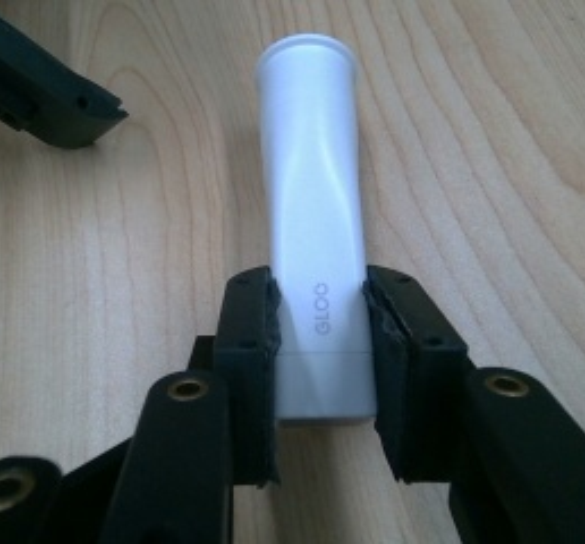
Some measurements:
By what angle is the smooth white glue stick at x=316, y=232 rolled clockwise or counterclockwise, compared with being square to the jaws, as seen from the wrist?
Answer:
CCW by 4°
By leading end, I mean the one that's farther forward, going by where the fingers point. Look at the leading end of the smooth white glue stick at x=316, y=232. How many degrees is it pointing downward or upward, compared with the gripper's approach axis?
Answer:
up by 52°
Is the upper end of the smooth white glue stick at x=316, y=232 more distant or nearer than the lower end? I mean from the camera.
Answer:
more distant
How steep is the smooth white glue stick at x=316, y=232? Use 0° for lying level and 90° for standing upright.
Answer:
3°
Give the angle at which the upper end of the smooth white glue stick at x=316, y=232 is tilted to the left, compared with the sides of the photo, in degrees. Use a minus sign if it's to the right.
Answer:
5
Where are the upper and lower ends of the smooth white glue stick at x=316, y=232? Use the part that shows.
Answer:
x=298, y=35 and x=333, y=420
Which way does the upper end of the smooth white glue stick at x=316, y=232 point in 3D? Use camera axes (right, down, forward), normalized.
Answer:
(-0.07, -0.94, 0.34)
